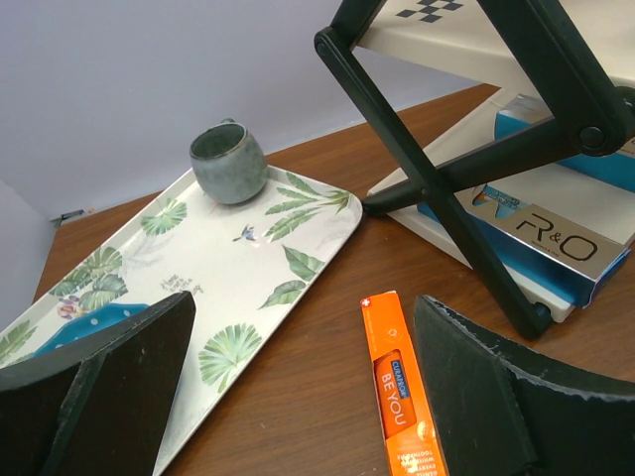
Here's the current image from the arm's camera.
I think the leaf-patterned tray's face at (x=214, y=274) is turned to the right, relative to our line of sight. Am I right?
no
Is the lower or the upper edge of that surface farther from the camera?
the upper edge
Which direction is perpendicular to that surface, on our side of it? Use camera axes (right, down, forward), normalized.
(-0.23, -0.64, -0.73)
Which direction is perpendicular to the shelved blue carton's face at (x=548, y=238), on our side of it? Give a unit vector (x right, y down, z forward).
(-0.23, -0.66, -0.72)
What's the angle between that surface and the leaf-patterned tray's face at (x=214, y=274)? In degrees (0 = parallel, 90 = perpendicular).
1 degree
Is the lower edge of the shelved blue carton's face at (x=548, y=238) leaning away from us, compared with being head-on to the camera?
no
